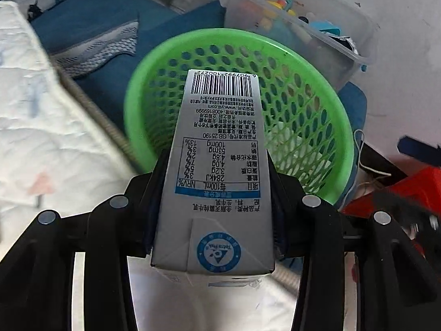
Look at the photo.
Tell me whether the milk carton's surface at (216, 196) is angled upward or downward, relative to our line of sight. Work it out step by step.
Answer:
Normal (right, down, forward): [0.01, -0.55, -0.83]
Result: up
